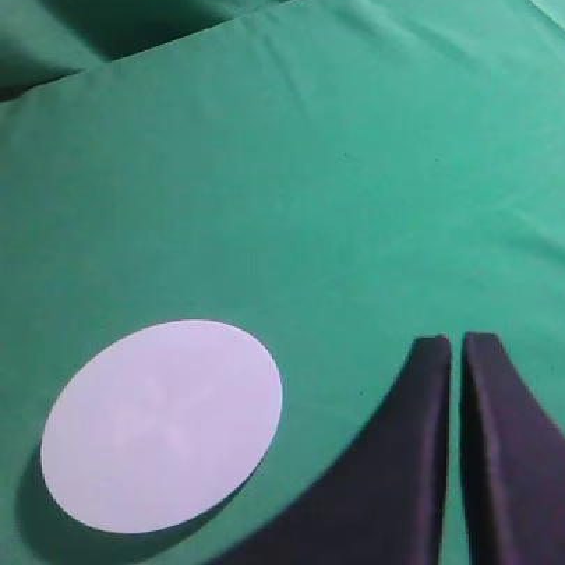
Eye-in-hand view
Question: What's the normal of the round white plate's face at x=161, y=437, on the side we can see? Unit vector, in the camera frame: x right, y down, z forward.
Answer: (-0.21, -0.62, -0.75)

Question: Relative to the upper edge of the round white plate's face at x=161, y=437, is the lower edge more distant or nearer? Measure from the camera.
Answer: nearer

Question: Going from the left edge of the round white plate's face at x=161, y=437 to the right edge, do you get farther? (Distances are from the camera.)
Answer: no

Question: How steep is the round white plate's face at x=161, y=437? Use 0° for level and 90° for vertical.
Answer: 6°

